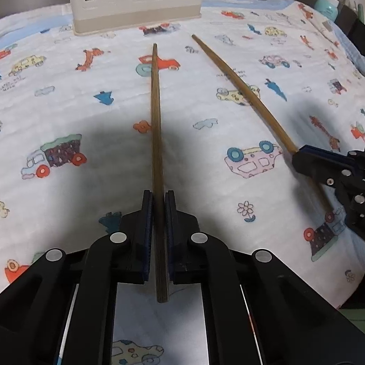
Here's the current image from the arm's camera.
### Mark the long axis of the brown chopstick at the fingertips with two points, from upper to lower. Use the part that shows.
(x=153, y=43) and (x=162, y=302)

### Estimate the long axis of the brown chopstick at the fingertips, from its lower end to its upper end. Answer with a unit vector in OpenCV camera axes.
[-0.08, -0.94, 0.34]

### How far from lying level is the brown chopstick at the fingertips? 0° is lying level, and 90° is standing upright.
0°

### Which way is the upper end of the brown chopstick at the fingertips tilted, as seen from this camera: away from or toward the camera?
Away

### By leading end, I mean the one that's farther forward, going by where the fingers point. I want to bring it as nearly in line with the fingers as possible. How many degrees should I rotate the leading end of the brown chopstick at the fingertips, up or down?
Turn it 44° down

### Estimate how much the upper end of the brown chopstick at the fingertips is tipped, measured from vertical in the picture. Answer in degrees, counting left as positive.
2

